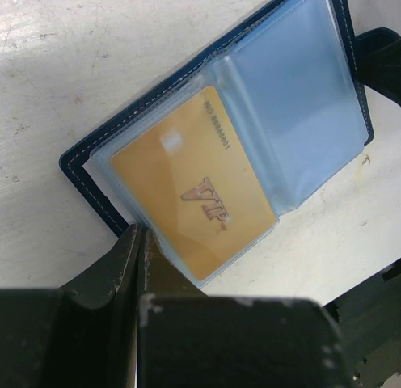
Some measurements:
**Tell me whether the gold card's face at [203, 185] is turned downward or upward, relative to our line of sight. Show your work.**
Normal (right, down, forward): [0.47, 0.33, -0.82]
Result: Downward.

